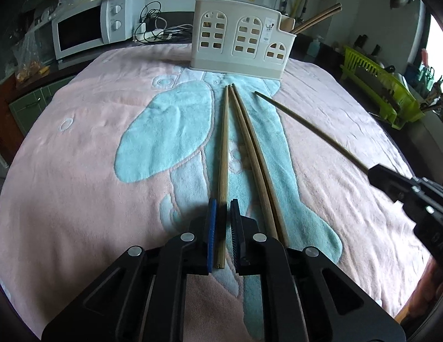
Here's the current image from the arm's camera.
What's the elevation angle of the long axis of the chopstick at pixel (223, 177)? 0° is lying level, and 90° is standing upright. 1°
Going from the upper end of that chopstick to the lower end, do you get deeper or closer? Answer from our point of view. Closer
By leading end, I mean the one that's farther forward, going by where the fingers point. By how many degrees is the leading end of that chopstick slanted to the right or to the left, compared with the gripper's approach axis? Right by 3°
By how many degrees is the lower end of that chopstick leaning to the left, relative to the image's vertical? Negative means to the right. 2
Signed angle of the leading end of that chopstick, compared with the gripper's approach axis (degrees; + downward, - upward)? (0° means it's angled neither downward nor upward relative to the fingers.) -36
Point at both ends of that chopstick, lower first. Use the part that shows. (219, 268) and (226, 85)
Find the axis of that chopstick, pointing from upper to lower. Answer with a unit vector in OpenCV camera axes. (-0.04, 0.82, -0.57)
